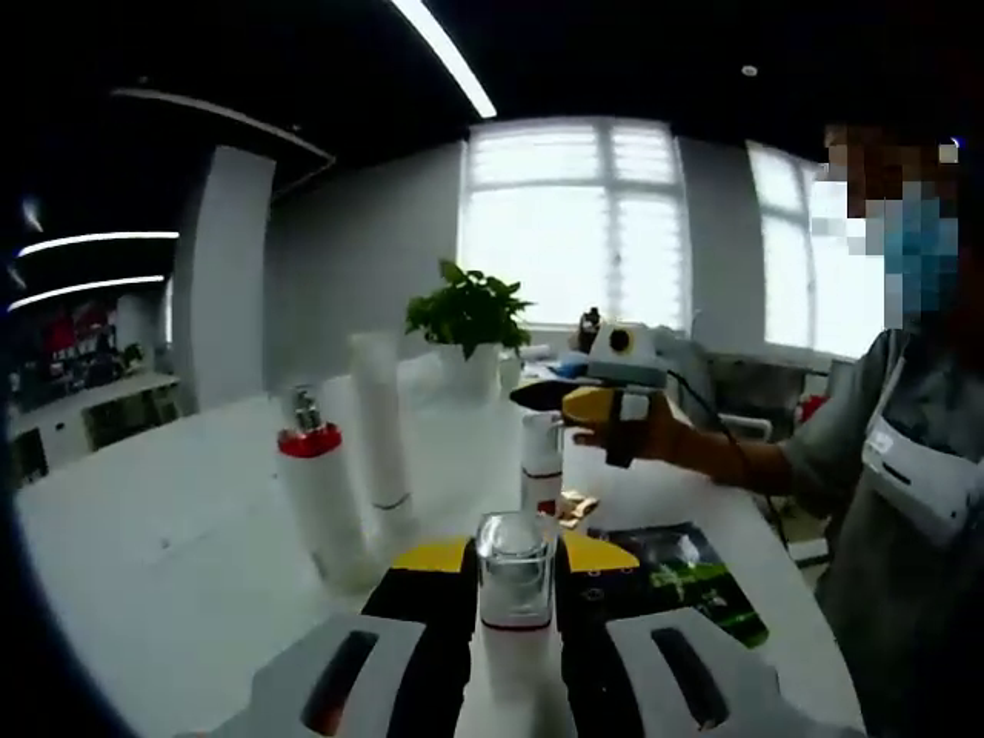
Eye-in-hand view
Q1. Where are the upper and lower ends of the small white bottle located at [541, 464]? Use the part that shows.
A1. [541, 412] and [540, 515]

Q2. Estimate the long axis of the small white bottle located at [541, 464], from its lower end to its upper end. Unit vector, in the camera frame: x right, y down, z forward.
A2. (-0.03, -1.00, -0.09)

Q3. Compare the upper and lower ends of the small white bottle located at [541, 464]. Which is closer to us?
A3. The upper end

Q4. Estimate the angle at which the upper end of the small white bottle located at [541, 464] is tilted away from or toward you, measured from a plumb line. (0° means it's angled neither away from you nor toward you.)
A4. Away from me by 2 degrees

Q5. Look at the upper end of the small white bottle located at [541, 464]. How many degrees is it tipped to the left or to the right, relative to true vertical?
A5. To the left by 2 degrees

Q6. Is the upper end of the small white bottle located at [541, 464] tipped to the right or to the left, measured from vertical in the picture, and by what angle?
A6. 0 degrees

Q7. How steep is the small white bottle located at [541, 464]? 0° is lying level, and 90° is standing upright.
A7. 87 degrees

